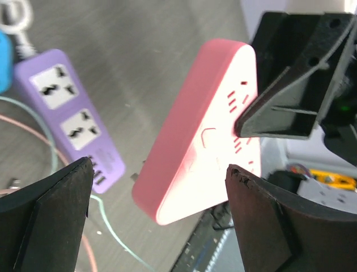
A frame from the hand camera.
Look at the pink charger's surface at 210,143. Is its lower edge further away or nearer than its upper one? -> further away
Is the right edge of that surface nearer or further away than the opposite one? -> further away
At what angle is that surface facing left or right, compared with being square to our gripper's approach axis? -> right by 40°
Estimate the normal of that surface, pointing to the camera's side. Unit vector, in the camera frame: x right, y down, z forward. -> x=0.65, y=0.35, z=-0.67
